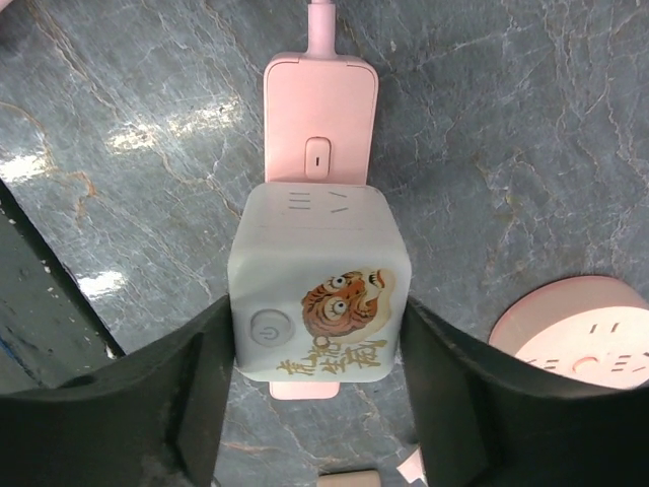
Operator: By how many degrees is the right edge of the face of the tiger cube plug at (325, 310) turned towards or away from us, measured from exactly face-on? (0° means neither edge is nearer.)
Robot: away by 2 degrees
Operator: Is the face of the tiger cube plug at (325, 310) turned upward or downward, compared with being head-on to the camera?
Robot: down
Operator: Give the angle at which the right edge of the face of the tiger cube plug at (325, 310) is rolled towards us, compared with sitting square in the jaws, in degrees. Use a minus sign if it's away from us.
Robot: -1
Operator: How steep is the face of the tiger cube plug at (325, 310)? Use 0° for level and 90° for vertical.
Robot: 7 degrees
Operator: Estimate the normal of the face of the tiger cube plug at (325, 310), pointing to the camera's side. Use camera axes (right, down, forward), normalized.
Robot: (0.03, 0.44, -0.90)
